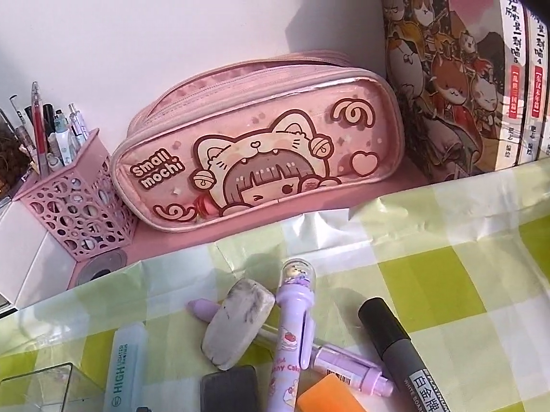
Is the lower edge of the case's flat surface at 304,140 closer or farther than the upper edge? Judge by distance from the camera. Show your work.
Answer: Normal (right, down, forward): (0.20, 0.50, -0.84)
Result: Farther
